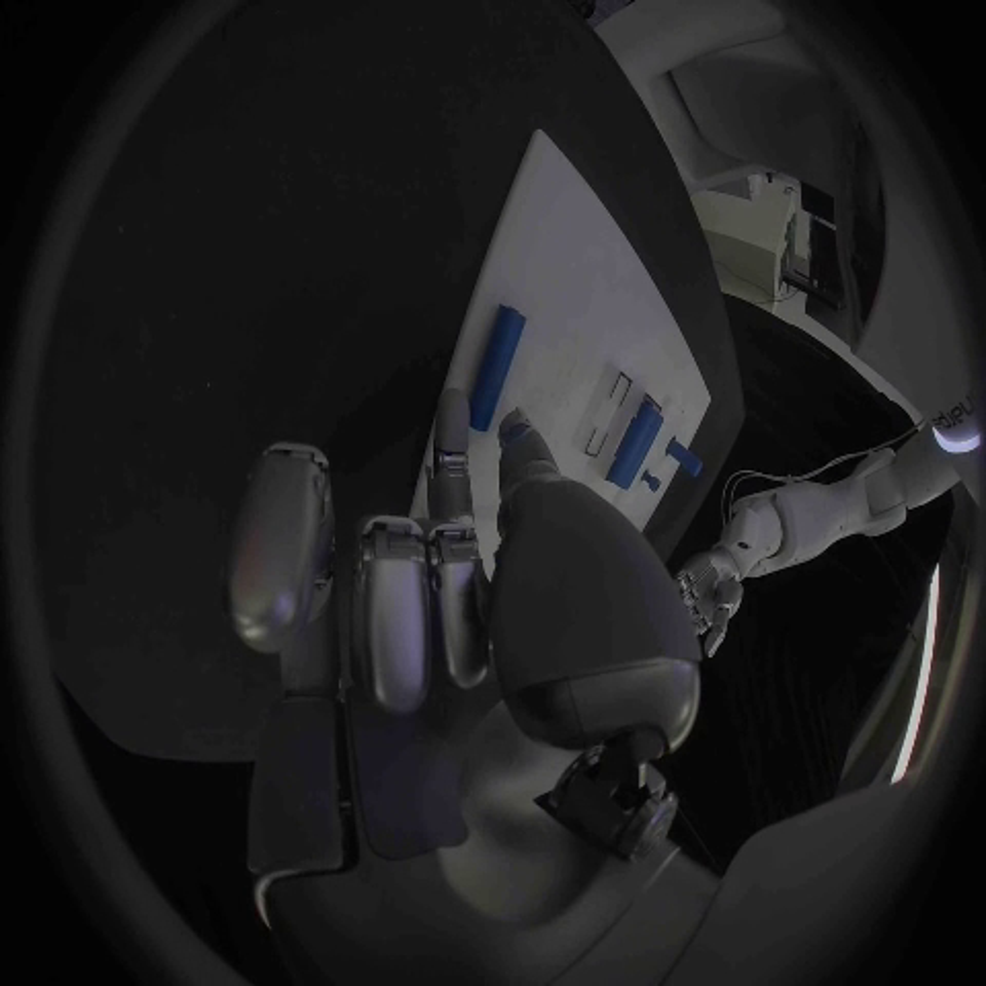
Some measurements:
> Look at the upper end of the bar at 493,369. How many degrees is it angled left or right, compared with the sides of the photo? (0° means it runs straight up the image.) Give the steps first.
Ends: upper 513,308; lower 475,430
Result: 17° right.
